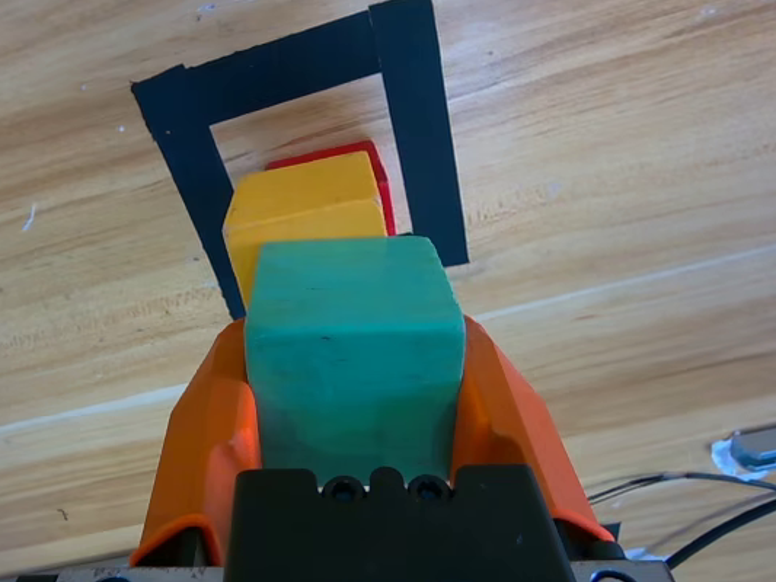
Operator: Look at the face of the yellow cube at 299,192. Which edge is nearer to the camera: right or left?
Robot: The right edge
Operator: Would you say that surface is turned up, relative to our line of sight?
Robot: Yes
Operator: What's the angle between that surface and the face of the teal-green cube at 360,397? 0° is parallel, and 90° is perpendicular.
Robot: 88°
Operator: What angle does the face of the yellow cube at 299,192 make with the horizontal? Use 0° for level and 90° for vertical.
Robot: 88°
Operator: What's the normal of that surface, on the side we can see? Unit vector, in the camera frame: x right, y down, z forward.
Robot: [-0.12, -0.84, -0.53]
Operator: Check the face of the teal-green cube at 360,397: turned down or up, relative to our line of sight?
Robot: Down
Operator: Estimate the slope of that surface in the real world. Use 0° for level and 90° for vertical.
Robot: 4°
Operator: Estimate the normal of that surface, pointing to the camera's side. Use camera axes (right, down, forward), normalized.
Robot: [0.08, 0.50, -0.86]
